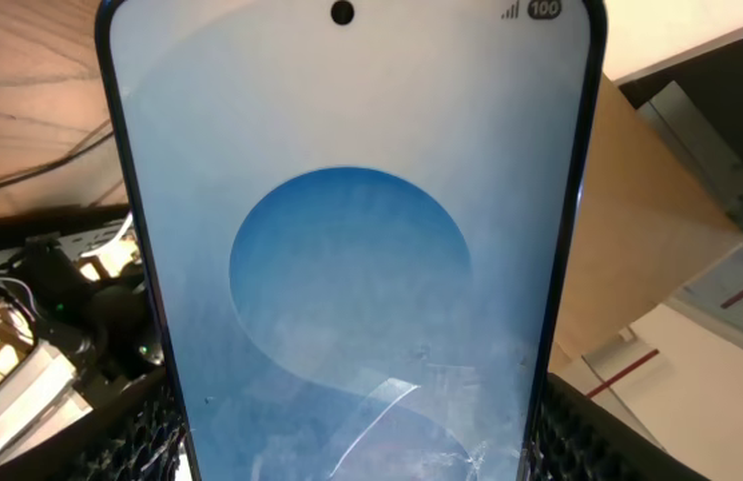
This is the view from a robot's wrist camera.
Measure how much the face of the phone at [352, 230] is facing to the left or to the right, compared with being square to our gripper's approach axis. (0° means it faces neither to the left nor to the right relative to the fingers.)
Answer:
0 deg.
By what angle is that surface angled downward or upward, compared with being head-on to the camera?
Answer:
18 deg downward.
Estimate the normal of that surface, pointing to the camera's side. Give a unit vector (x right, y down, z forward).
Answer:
[0.01, 0.34, -0.94]
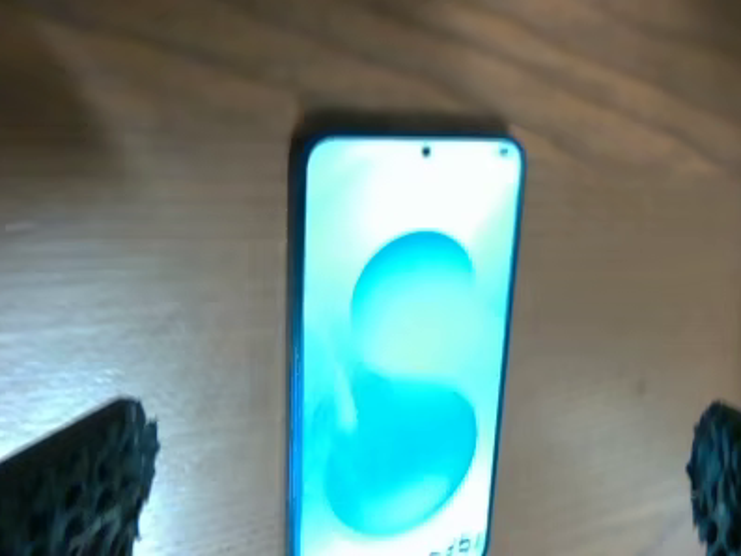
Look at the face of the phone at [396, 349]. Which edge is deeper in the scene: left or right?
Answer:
The right edge.
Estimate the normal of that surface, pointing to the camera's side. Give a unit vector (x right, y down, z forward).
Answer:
[0.45, 0.28, -0.84]
